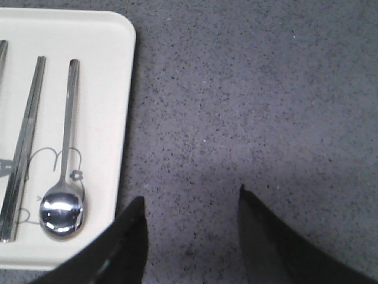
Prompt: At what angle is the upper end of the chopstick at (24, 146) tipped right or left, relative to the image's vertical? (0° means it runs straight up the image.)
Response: 11° right

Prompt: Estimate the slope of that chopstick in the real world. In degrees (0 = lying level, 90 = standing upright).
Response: 0°

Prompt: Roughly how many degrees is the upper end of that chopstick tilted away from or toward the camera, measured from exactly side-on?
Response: 20° away from the camera

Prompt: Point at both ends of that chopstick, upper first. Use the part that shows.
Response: (42, 56) and (5, 242)

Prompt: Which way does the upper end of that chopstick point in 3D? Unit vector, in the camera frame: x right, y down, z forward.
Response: (-0.03, -0.94, 0.35)

